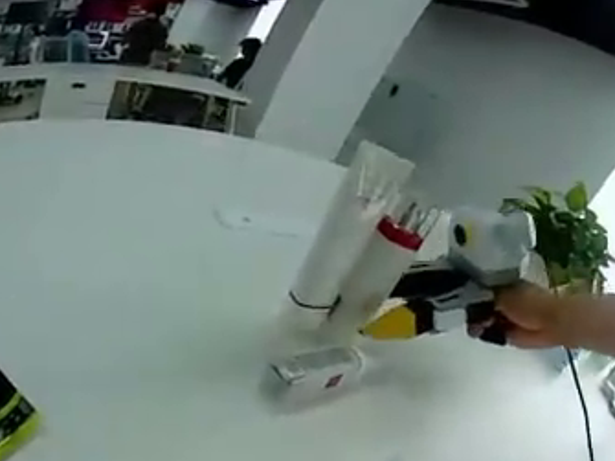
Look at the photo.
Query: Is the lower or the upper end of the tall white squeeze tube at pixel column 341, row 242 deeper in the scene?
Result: Lower.
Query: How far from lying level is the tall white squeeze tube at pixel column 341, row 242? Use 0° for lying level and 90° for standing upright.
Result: 88°.
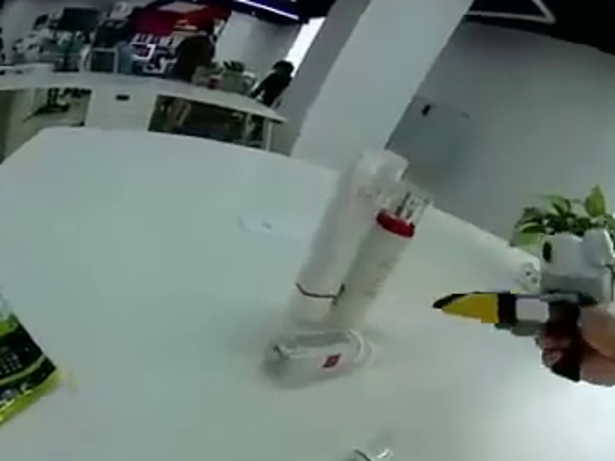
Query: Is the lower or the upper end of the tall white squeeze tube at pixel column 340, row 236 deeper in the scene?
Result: Lower.
